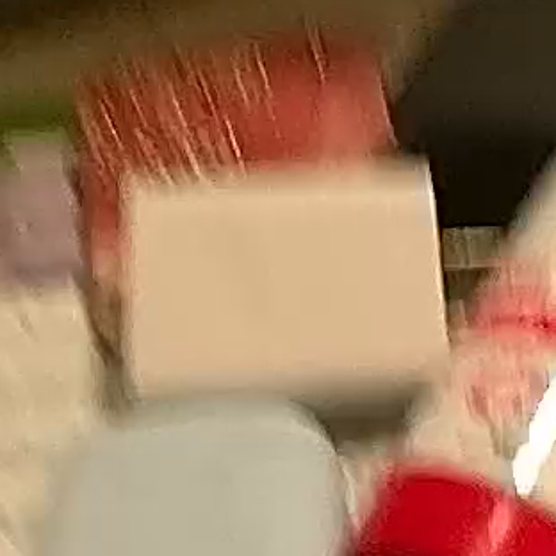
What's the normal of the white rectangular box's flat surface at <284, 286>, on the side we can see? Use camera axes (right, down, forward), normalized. (-0.08, -0.34, -0.94)
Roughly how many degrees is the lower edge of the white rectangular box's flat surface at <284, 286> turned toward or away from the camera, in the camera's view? Toward the camera by 20 degrees
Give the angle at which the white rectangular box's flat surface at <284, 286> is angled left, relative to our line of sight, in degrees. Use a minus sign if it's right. 4
